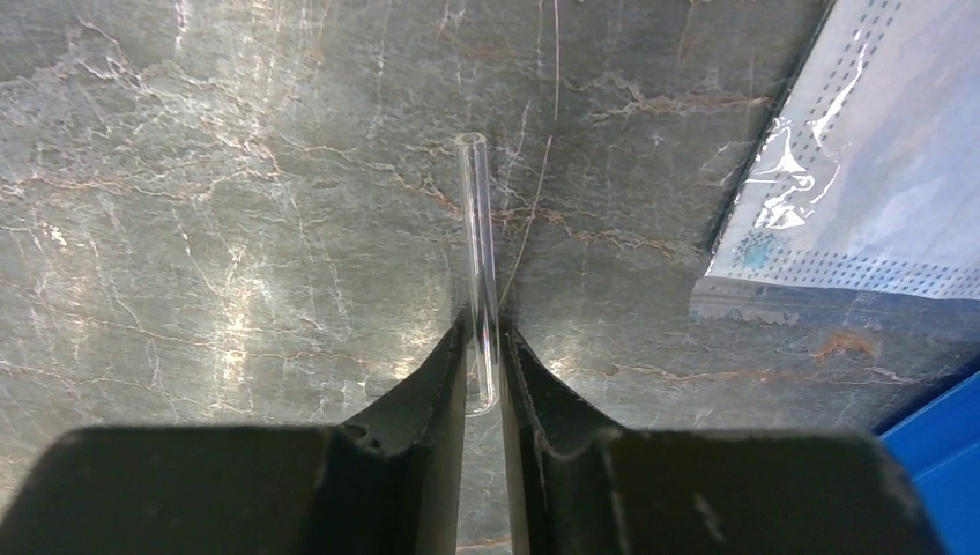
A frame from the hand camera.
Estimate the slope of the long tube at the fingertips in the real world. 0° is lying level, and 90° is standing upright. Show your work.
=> Ends: upper (472, 133); lower (491, 413)
Axis, lower to upper (right, down, forward): x=-0.04, y=-0.79, z=-0.61
Up: x=-0.03, y=0.62, z=-0.78
Result: 1°.
